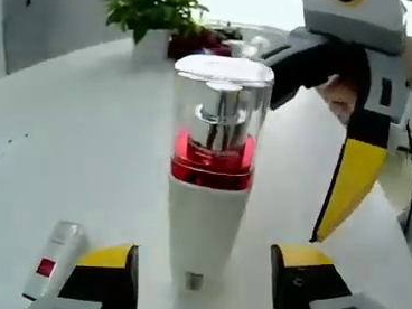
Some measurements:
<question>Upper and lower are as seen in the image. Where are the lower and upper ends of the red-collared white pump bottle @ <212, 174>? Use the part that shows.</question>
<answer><195, 290> and <226, 56></answer>
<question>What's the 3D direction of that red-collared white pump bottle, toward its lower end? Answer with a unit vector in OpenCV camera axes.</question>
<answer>x=-0.10, y=0.88, z=0.47</answer>
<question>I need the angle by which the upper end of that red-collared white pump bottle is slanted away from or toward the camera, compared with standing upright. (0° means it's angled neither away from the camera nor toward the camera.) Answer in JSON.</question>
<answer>{"direction": "away", "degrees": 5}</answer>
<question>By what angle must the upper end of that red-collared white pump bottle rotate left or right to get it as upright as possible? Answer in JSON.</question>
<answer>{"turn": "right", "degrees": 1}</answer>
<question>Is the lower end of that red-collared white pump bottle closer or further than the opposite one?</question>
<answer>further</answer>
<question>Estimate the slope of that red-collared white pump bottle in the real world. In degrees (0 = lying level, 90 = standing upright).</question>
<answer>85°</answer>
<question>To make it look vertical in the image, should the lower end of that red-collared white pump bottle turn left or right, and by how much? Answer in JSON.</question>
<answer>{"turn": "right", "degrees": 8}</answer>
